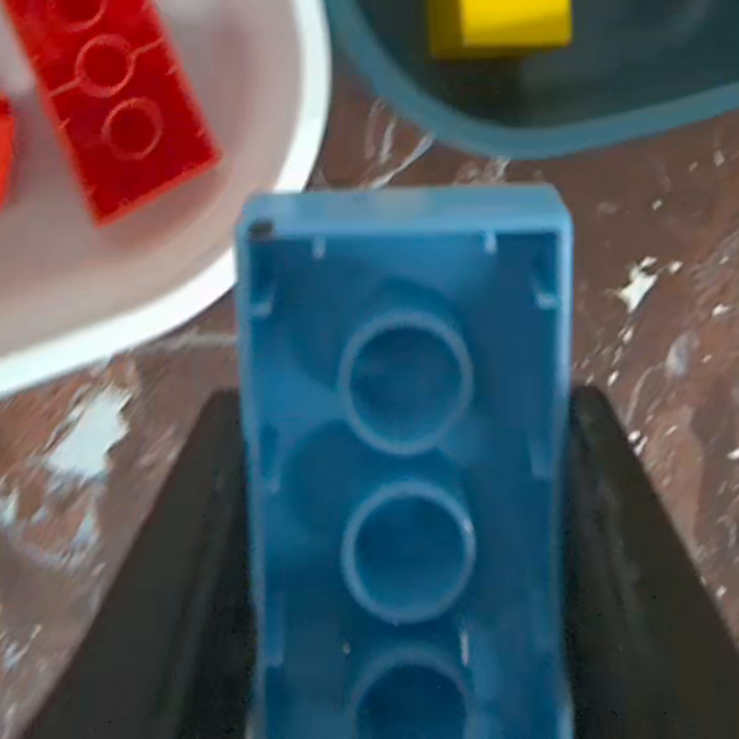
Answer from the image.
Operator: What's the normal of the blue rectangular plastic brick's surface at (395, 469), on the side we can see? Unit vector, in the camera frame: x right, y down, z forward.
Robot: [0.03, 0.28, -0.96]
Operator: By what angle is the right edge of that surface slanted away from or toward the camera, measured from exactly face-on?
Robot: Away by 4 degrees
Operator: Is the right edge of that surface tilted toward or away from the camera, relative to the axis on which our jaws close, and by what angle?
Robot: Away by 3 degrees
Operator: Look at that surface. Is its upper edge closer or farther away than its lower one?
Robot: Closer
